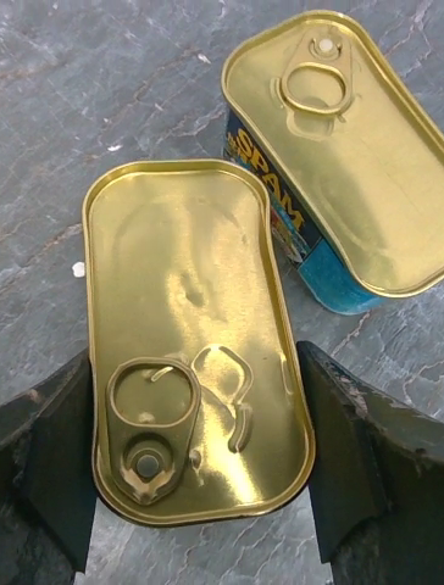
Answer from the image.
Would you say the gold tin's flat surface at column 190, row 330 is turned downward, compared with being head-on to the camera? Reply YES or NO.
NO

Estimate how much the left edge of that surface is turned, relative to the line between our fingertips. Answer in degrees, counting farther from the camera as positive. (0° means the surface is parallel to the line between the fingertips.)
-1

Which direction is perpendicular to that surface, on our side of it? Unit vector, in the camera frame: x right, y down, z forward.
x=0.03, y=-0.33, z=-0.94

